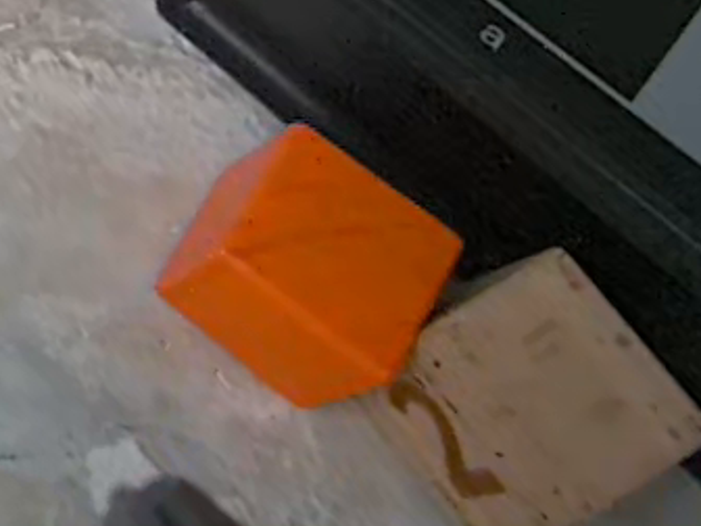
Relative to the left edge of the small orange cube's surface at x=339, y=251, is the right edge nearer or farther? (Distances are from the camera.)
Farther.
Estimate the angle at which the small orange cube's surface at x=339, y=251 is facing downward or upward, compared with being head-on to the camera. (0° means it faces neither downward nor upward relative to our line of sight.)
Up by 17 degrees.
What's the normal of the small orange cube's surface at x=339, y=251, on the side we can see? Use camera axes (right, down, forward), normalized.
[0.41, -0.26, -0.87]
